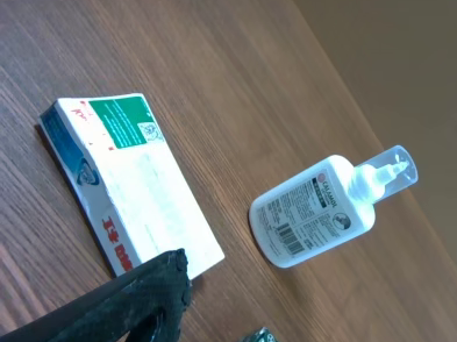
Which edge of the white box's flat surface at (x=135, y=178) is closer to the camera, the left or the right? left
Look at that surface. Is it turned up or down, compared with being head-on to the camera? up
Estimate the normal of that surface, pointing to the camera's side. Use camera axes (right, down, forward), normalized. [0.60, -0.39, -0.70]
